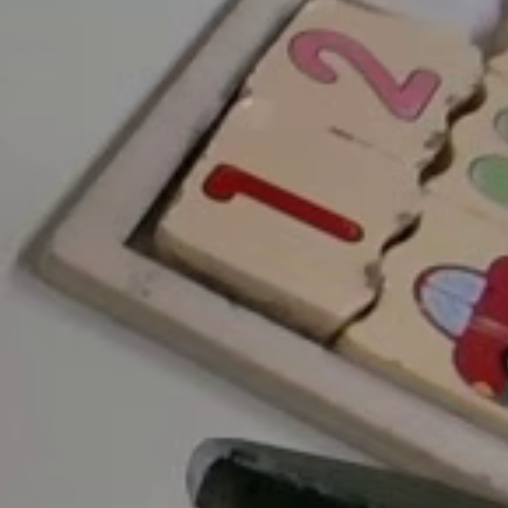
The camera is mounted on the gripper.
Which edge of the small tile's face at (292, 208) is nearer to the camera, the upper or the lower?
Lower
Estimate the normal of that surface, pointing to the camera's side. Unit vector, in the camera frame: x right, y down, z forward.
x=0.37, y=-0.68, z=-0.63
